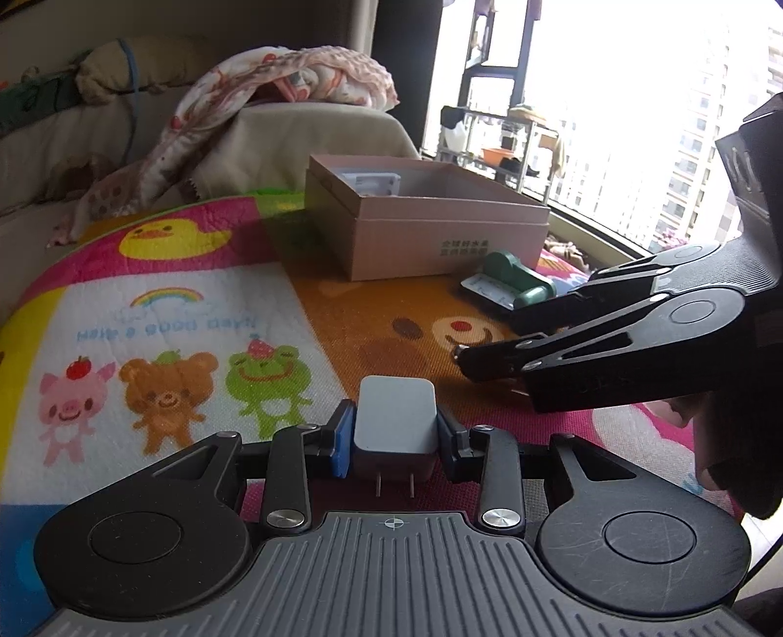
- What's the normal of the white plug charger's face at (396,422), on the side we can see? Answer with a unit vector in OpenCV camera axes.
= (0.02, -0.82, -0.57)
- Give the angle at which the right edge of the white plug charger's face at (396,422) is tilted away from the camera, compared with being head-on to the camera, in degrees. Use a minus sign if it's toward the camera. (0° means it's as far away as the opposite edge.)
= 3
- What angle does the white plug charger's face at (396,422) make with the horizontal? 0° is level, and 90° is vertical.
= 7°
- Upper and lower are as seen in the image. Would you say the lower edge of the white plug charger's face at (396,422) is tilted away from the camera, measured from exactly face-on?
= no
